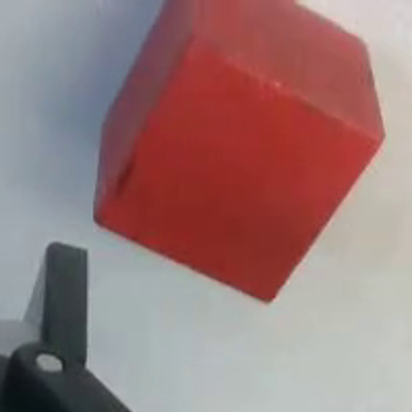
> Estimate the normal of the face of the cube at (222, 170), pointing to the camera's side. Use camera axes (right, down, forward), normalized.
[0.02, 0.52, -0.85]
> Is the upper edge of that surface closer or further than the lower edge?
Closer
